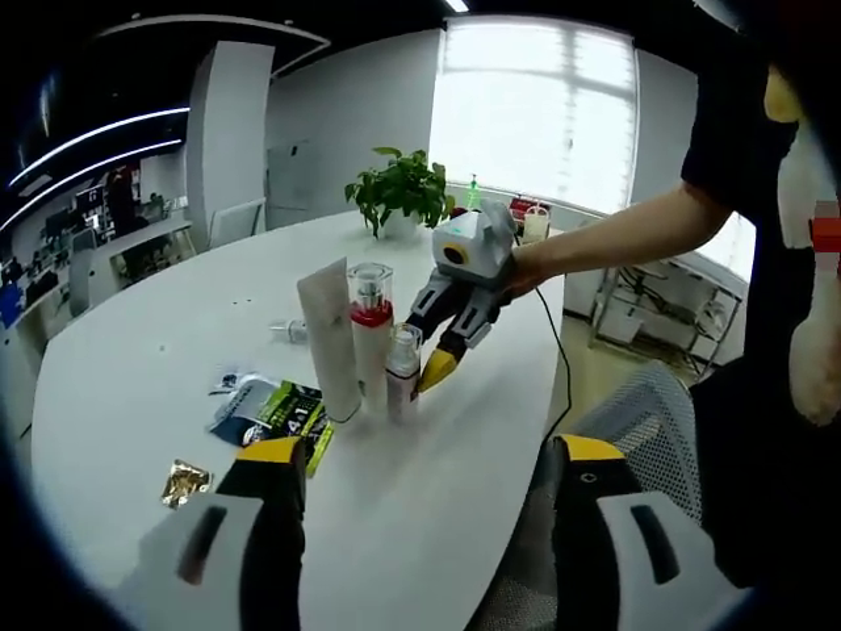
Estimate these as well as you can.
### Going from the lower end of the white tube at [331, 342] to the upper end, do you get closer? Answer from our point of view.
yes

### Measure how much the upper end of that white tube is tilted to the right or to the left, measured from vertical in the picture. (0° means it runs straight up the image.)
9° to the left

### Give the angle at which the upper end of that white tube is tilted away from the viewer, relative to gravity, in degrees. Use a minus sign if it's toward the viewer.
2

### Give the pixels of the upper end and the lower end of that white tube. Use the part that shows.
[322, 261] and [346, 422]

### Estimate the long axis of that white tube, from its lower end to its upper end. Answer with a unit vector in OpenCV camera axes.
x=0.05, y=-0.88, z=-0.48

